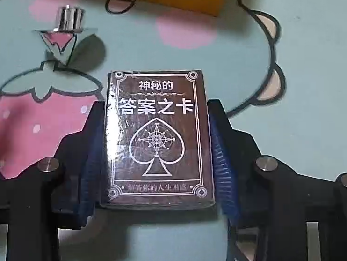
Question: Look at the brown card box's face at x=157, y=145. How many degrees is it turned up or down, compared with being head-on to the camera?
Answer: 13° up

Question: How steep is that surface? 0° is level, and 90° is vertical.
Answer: 8°

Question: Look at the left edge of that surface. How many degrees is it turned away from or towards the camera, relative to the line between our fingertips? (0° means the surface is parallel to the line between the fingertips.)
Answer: 2° away from the camera

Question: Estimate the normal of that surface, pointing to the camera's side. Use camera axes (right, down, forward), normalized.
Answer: x=0.01, y=-0.27, z=-0.96

